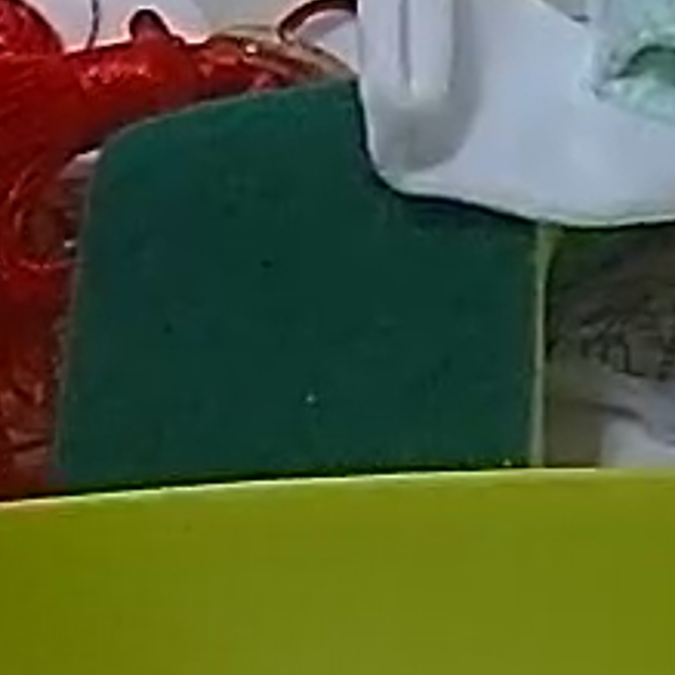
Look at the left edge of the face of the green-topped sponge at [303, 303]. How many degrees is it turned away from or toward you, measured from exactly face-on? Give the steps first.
Normal (right, down, forward): [-0.30, -0.24, -0.92]
Result: 19° away
